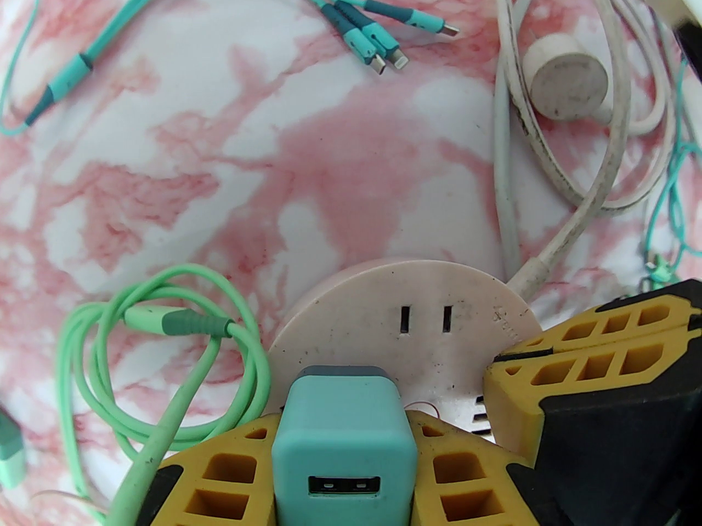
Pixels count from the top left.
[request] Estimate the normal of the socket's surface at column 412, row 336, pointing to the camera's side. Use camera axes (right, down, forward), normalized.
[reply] x=0.08, y=0.08, z=-0.99
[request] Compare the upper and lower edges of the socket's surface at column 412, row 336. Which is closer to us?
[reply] The upper edge
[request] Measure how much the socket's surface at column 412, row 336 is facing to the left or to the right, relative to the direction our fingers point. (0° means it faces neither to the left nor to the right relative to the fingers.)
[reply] 0 deg
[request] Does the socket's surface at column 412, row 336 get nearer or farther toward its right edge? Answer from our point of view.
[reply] Farther
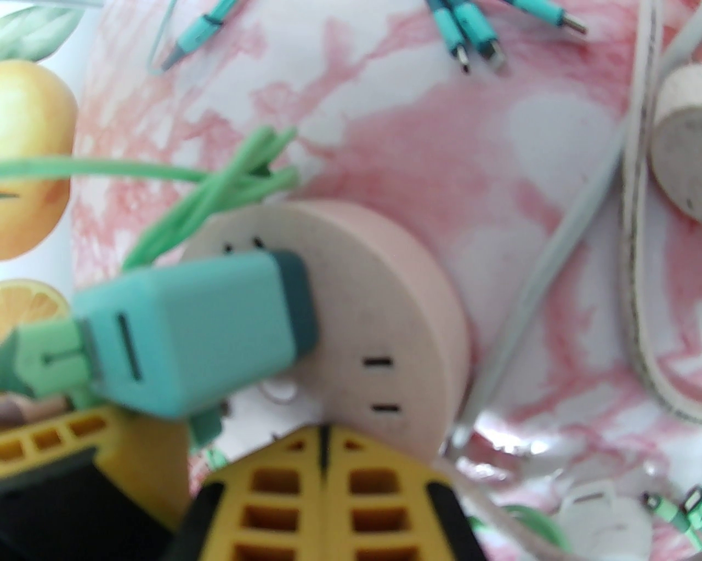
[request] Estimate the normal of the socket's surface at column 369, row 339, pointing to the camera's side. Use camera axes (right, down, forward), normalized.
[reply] x=-0.43, y=0.20, z=-0.88
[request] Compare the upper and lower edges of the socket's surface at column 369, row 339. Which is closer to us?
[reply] The upper edge
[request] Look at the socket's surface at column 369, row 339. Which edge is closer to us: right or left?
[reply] The right edge
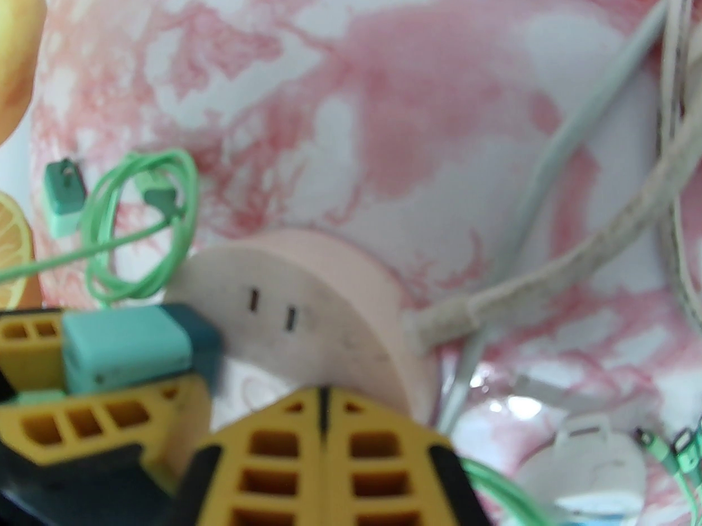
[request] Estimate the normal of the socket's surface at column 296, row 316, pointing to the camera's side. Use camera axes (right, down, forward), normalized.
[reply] x=-0.38, y=0.16, z=-0.91
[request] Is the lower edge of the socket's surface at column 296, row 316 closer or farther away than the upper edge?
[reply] Farther away
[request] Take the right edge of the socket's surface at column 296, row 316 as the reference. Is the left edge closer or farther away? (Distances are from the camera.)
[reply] Farther away
